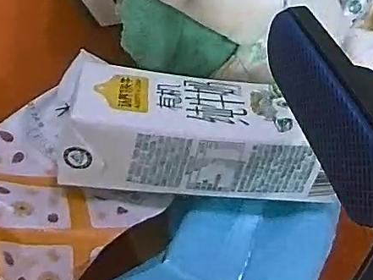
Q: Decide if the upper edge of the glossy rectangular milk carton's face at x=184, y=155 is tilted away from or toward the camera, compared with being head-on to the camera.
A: toward the camera
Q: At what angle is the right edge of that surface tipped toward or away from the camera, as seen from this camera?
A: away from the camera by 5 degrees
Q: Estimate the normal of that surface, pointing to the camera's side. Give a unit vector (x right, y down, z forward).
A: x=0.08, y=0.51, z=-0.86
